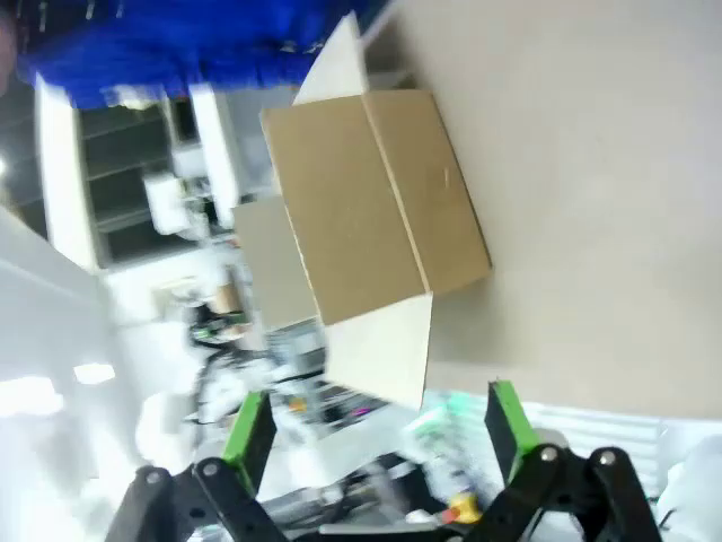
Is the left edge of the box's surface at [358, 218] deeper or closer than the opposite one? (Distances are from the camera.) closer
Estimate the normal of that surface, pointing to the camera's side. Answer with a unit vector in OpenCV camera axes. x=0.21, y=-0.07, z=-0.97
